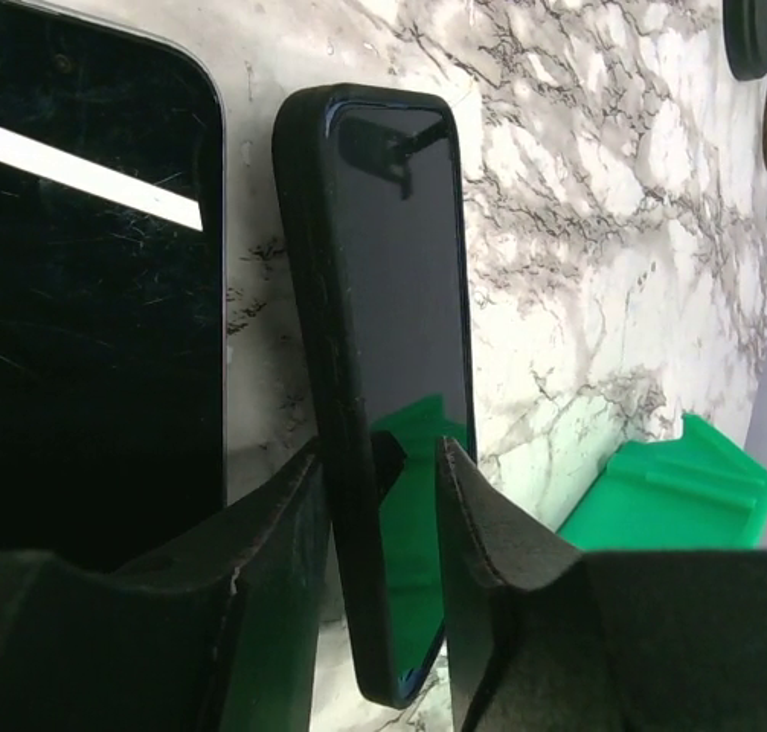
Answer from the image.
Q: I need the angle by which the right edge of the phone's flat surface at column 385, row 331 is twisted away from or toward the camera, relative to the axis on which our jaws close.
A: 62 deg away
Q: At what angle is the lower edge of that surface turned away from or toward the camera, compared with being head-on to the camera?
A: 1 deg away
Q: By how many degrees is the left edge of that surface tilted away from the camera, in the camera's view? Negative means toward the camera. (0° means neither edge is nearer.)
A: -60
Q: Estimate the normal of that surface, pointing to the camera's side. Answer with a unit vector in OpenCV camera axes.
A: [0.86, 0.04, -0.50]
